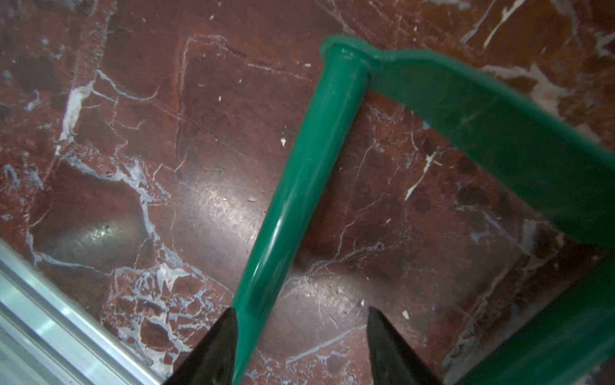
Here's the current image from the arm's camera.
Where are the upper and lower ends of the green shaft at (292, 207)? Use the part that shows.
(353, 50) and (225, 380)
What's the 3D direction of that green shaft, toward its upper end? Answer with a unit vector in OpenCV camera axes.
(0.39, -0.91, -0.12)
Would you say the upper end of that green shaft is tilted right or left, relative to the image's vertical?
Right
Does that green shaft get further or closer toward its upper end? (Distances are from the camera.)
Closer
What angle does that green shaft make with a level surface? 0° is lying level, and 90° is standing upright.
1 deg
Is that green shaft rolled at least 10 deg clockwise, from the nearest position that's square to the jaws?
Yes
